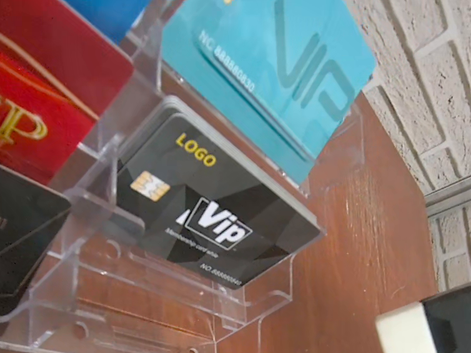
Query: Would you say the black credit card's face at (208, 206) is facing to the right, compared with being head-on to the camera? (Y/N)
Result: Y
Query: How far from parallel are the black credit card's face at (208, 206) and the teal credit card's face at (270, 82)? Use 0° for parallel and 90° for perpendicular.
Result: 28°
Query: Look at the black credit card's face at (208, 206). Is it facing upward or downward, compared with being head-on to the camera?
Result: down
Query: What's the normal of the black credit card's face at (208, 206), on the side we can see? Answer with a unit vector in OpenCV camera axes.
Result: x=0.19, y=0.72, z=-0.67
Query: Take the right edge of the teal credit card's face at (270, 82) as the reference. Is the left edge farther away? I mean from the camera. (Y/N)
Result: N
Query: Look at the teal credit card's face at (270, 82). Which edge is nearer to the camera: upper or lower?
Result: upper
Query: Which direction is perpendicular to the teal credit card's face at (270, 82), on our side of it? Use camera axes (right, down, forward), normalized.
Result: x=0.52, y=0.38, z=-0.76
